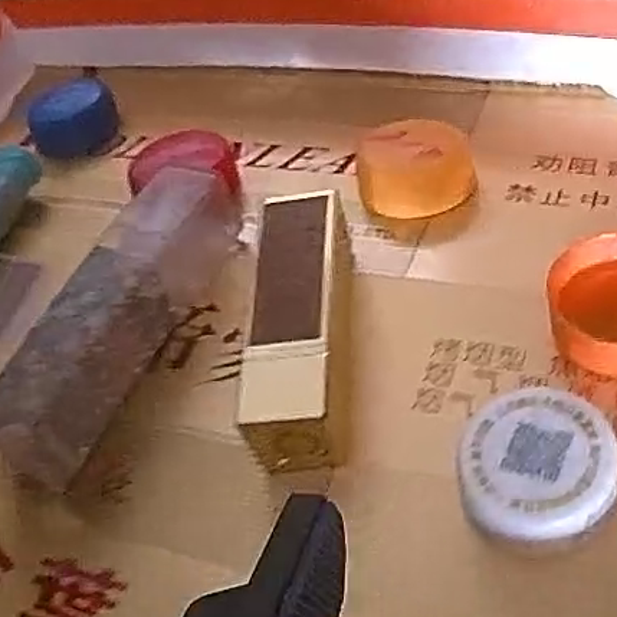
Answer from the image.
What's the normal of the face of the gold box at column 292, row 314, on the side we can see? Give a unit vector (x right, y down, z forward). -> (-0.25, -0.61, -0.75)
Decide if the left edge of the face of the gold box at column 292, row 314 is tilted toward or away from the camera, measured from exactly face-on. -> away
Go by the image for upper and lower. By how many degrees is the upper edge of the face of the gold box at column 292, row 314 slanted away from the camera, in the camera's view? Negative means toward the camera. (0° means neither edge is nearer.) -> 39
